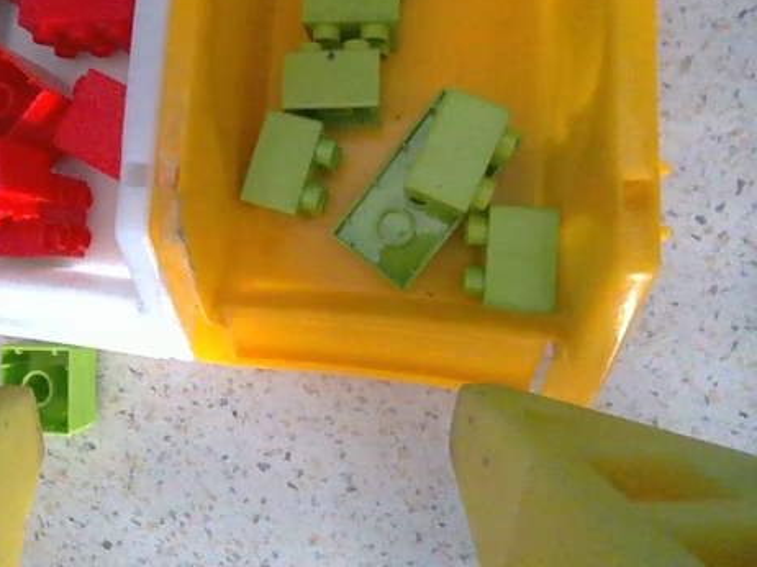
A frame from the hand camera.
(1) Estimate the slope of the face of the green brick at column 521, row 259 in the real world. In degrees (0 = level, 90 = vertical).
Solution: 1°
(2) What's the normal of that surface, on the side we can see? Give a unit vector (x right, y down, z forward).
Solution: (-0.07, 0.02, -1.00)
